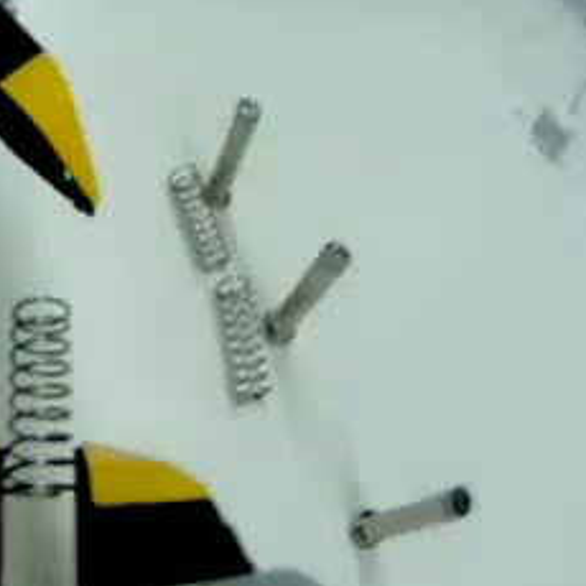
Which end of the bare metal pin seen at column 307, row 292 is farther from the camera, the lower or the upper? the lower end
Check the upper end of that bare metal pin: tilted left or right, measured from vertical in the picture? right
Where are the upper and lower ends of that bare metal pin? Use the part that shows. column 344, row 245 and column 268, row 338
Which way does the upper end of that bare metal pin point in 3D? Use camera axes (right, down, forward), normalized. (0.40, -0.50, -0.77)
